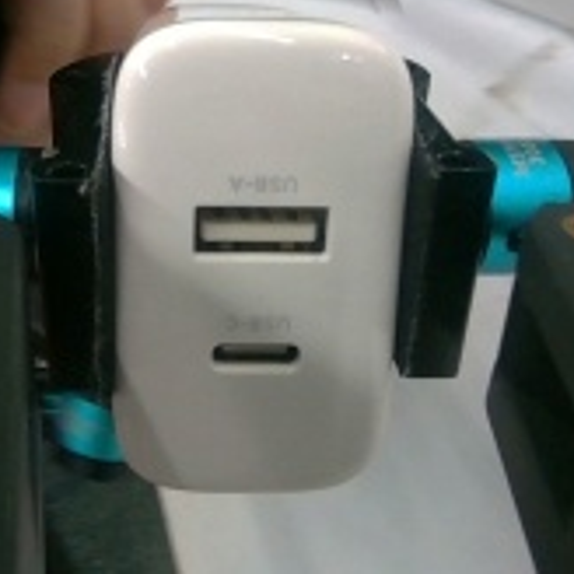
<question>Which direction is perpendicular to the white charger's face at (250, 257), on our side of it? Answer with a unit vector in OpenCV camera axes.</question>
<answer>[0.12, 0.37, -0.92]</answer>
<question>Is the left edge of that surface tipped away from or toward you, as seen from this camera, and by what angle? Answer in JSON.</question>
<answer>{"direction": "toward", "degrees": 4}</answer>
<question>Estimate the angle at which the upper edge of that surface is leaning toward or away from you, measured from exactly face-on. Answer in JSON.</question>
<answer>{"direction": "toward", "degrees": 20}</answer>
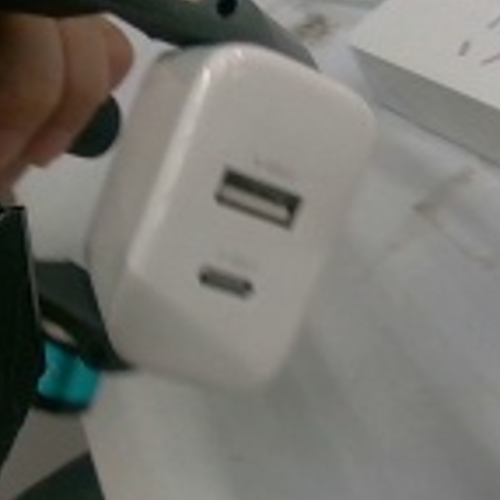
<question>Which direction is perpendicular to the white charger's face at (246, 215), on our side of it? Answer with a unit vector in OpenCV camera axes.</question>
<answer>[0.18, 0.15, -0.97]</answer>
